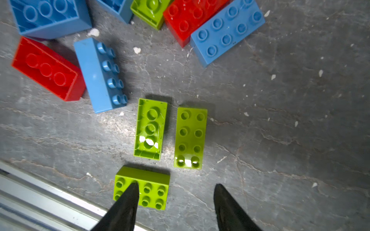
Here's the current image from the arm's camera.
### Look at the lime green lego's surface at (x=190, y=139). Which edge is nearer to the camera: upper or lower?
Upper

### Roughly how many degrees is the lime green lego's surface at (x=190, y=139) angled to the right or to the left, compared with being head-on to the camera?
Right by 3°

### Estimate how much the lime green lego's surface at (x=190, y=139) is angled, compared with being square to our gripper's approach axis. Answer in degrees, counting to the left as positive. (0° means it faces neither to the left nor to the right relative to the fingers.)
3

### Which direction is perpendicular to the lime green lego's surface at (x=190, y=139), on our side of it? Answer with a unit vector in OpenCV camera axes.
[0.02, 0.09, -1.00]

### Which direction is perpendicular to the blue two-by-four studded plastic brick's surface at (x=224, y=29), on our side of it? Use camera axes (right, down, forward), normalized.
[0.00, 0.12, -0.99]

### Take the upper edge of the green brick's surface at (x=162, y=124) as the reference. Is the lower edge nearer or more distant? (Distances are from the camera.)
More distant

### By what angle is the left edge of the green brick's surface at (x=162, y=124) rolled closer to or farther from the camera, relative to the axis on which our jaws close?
Farther by 3°

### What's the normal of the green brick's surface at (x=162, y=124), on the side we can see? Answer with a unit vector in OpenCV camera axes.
[0.02, 0.17, -0.99]

